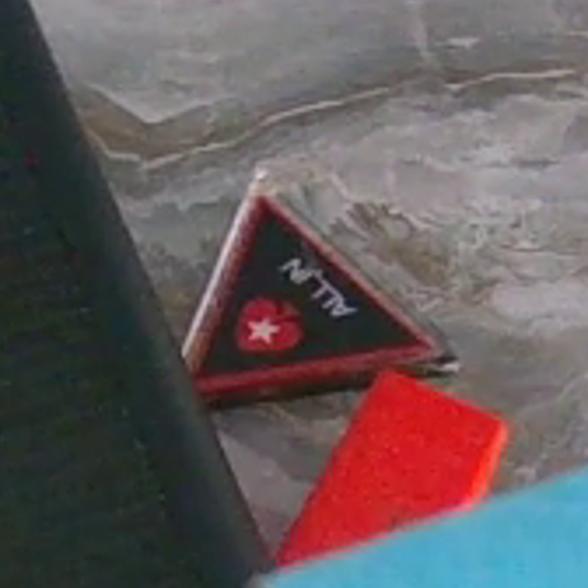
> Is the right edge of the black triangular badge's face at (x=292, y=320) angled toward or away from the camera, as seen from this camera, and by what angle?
6° away.
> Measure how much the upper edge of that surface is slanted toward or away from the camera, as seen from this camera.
37° away.
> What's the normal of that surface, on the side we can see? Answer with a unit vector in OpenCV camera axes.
x=0.08, y=-0.61, z=-0.79
